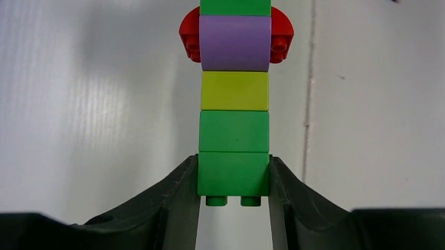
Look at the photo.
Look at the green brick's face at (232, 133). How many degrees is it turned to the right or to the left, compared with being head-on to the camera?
left by 1°
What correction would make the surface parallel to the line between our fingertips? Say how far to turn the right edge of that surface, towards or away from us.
turn it towards us by 2°
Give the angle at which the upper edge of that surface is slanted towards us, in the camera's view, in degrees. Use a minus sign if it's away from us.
-9
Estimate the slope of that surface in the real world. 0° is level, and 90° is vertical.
20°
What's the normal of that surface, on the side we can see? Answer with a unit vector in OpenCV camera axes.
x=-0.05, y=-0.19, z=-0.98
